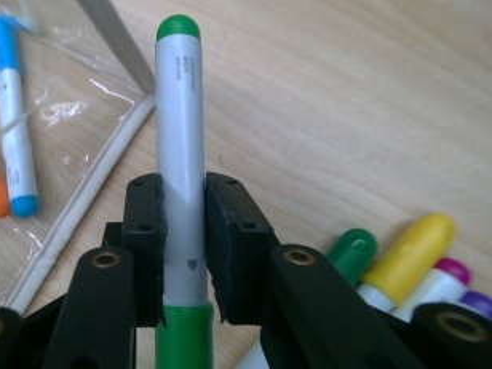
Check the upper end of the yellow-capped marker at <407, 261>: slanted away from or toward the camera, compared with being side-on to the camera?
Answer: away
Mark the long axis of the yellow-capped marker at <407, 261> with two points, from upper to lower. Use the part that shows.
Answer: <448, 216> and <369, 304>
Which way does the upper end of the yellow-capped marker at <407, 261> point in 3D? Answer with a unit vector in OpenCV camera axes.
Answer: (0.67, -0.70, 0.24)
